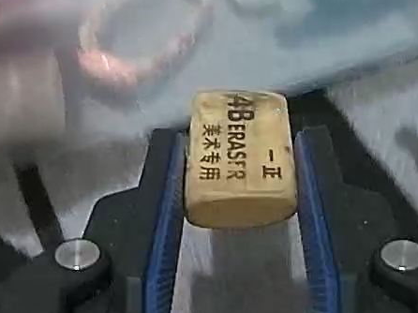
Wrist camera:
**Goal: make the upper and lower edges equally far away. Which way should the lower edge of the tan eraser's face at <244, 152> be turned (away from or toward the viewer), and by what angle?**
Turn it away from the viewer by 42 deg

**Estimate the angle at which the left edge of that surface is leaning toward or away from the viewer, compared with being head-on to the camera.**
Toward the viewer by 3 deg

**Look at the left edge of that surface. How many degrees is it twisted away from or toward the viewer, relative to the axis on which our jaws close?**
Toward the viewer by 1 deg

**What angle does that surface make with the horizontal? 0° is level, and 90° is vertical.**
10 deg

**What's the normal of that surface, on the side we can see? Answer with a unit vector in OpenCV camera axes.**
(-0.01, -0.66, -0.75)

